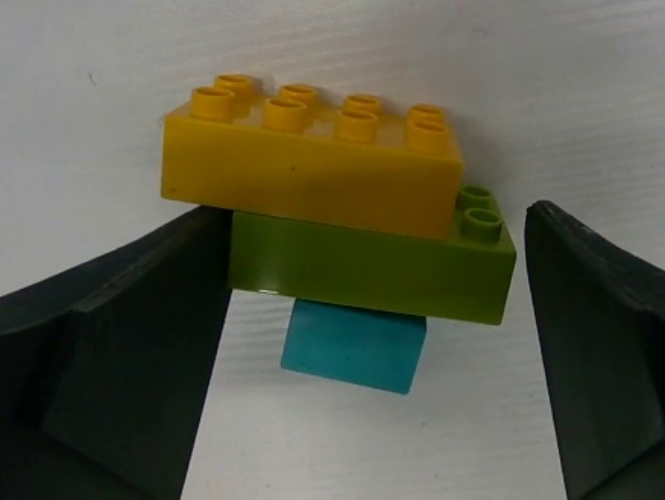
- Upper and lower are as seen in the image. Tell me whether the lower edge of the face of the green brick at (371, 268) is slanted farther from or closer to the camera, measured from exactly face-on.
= Farther
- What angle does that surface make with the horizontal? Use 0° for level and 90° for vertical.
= 1 degree
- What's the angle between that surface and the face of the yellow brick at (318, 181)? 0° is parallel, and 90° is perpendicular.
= 2 degrees
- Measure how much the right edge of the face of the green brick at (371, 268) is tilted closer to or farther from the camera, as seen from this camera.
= 3 degrees closer
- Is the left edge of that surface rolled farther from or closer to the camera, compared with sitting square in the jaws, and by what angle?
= 0 degrees
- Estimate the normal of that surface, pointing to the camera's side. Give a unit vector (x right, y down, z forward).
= x=-0.11, y=0.44, z=-0.89
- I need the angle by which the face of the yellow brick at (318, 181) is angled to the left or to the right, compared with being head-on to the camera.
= 9 degrees left
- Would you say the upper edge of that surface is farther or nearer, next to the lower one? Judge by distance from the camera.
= Nearer
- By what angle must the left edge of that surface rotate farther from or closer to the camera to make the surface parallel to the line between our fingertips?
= 0 degrees
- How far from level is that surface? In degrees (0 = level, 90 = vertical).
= 1 degree
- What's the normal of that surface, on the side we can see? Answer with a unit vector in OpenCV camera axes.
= x=-0.11, y=0.42, z=-0.90
